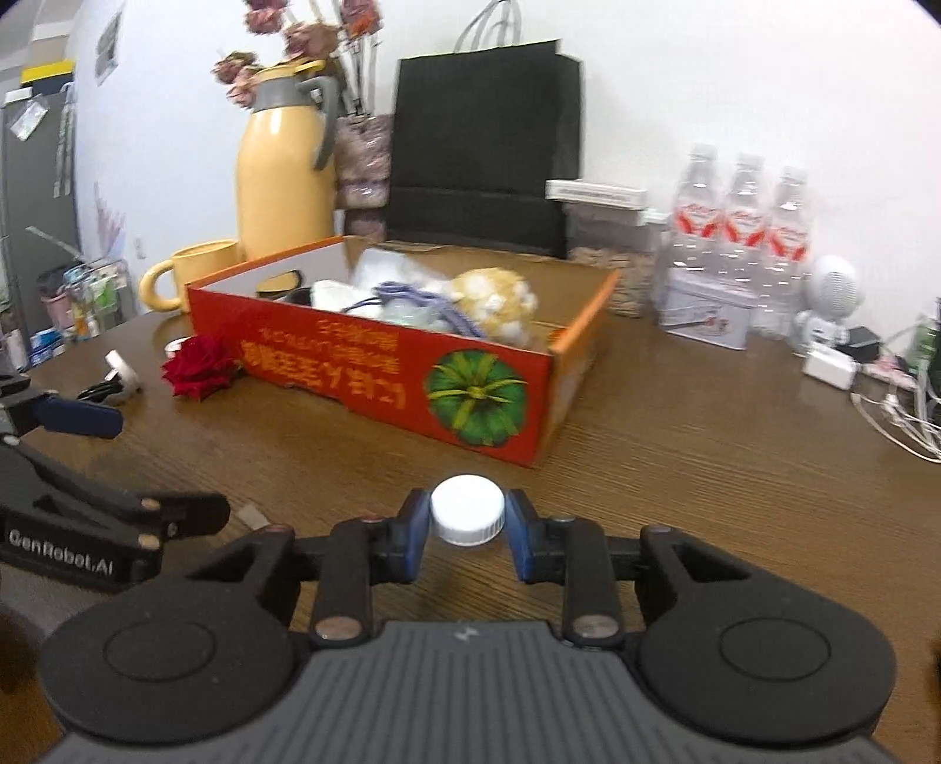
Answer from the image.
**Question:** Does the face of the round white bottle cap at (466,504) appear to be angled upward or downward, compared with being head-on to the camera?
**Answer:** upward

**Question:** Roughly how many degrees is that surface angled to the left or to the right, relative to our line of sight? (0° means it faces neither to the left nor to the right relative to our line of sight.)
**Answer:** 1 degree to the right

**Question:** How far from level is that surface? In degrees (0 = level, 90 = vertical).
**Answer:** 4 degrees

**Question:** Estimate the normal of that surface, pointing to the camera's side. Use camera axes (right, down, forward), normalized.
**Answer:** x=0.01, y=-0.85, z=-0.53

